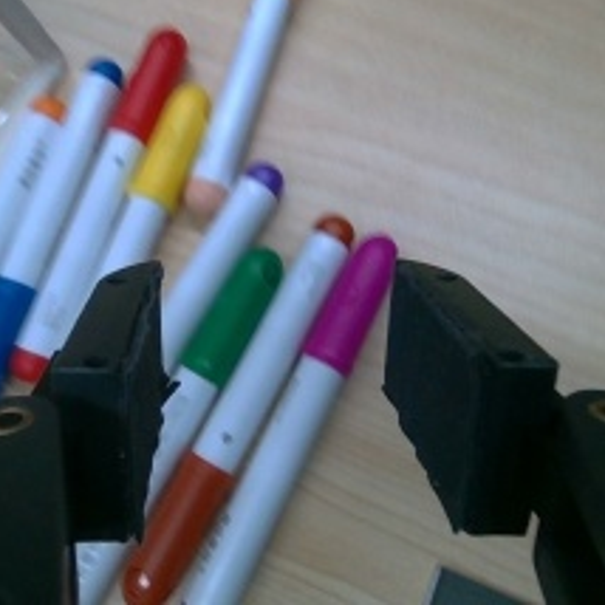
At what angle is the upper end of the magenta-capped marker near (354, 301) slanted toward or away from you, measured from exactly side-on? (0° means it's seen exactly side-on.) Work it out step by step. Ends: upper (387, 236); lower (321, 365)
Axis, lower to upper (right, down, forward): (0.45, -0.86, 0.24)
Result: 16° away from me
